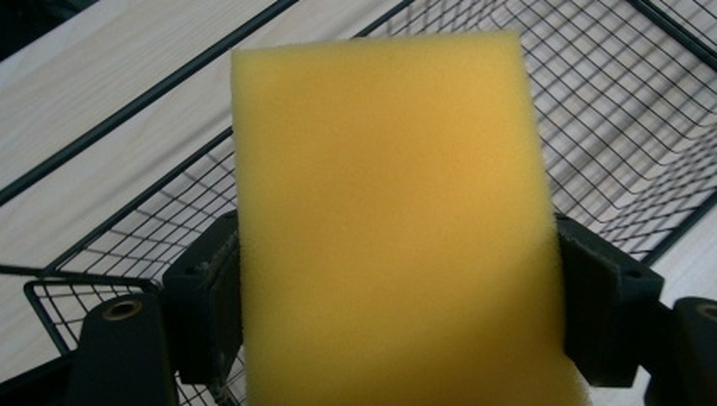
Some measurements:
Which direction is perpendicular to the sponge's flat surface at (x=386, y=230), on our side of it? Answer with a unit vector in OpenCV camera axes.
(0.04, -0.12, -0.99)
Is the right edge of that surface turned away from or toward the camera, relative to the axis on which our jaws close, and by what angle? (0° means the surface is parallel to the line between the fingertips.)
2 deg away from the camera
